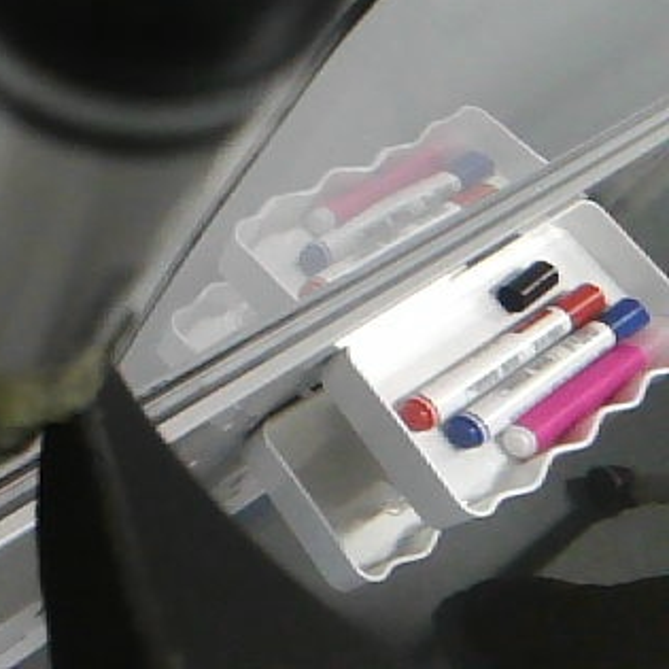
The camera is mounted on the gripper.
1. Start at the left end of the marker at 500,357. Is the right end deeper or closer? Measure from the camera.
Deeper.
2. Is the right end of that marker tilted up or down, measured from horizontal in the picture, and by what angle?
Up by 33 degrees.
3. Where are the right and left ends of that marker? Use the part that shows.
601,291 and 403,421
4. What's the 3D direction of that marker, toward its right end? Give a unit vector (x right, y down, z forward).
(0.65, -0.40, 0.65)
